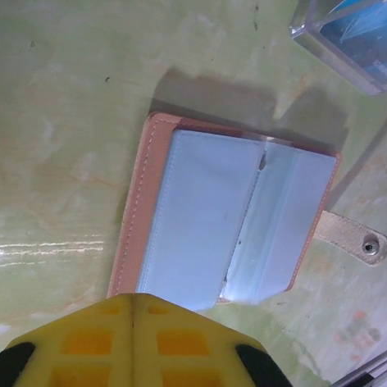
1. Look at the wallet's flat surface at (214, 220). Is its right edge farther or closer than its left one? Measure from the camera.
Farther.
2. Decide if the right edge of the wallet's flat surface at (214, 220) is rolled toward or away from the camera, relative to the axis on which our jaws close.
Away from the camera.
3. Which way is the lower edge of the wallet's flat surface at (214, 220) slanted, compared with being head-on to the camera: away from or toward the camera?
Away from the camera.
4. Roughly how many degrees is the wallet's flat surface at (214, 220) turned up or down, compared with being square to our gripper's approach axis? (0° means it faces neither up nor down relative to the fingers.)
Up by 9 degrees.
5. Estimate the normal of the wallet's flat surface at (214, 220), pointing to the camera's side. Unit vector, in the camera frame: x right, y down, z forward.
x=0.61, y=0.32, z=-0.72
